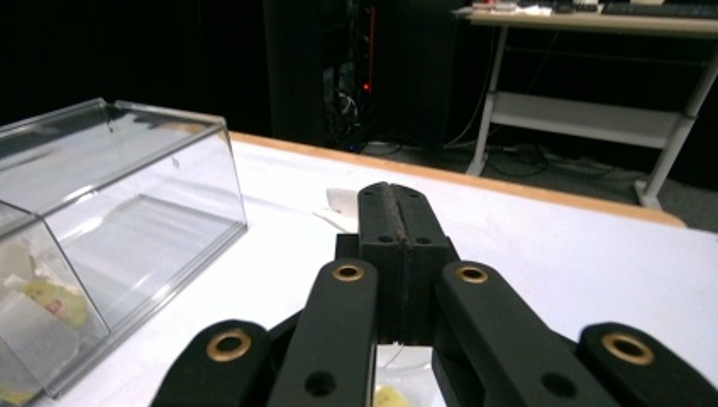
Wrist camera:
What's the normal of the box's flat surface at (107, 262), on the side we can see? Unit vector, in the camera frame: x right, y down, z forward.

x=0.91, y=0.24, z=-0.33

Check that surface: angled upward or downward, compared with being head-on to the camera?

downward

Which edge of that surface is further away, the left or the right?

the right edge

